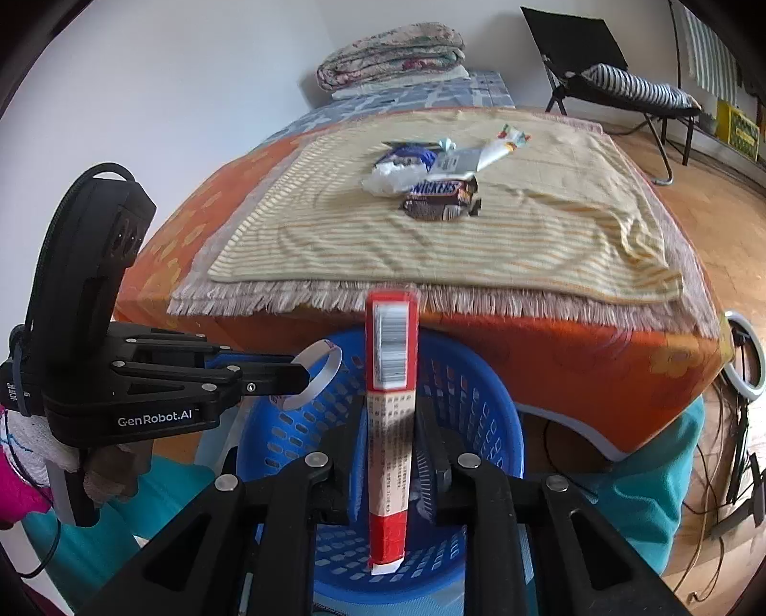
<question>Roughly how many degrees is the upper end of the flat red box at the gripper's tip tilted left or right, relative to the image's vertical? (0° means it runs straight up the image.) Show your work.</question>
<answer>Ends: upper (393, 290); lower (387, 576)
Result: Right by 1 deg.</answer>
